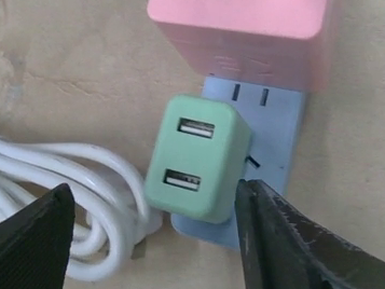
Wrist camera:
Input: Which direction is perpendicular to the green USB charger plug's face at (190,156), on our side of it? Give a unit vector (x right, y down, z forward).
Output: [-0.25, -0.17, -0.95]
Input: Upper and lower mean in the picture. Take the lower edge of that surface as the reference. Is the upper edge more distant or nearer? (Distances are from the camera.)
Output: more distant
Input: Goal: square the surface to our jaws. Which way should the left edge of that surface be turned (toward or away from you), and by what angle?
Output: turn it 16 deg toward me
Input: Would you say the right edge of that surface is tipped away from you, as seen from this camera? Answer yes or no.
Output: no
